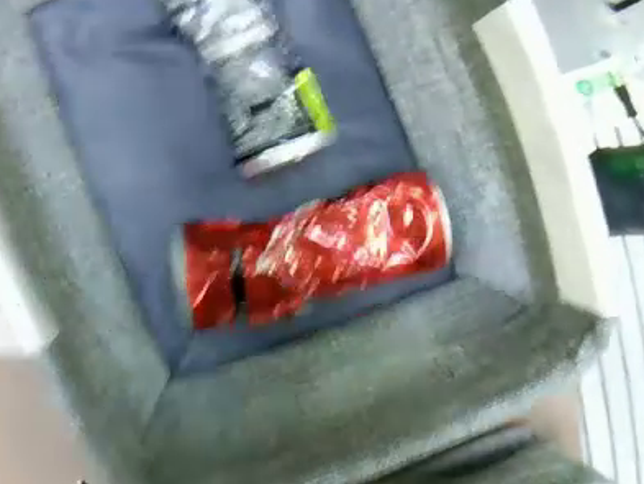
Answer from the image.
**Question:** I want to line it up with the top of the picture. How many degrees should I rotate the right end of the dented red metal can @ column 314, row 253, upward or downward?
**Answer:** Turn it downward by 17 deg

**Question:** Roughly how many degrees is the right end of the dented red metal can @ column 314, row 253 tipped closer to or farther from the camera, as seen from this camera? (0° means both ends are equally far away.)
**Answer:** Farther from the camera by 6 deg

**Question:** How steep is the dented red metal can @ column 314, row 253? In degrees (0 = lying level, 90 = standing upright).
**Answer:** 3 deg

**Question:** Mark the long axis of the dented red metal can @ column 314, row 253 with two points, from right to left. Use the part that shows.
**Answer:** column 447, row 213 and column 182, row 295

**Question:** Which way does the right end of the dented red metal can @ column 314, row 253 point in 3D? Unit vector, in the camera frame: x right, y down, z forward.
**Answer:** (0.95, -0.30, 0.12)

